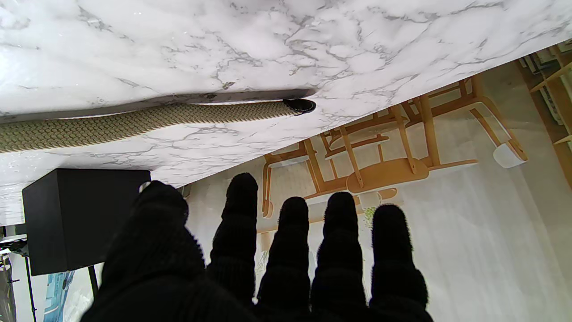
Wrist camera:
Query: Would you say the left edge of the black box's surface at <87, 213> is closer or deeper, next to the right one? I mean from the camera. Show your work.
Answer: Normal (right, down, forward): [0.87, -0.20, -0.44]
Result: closer
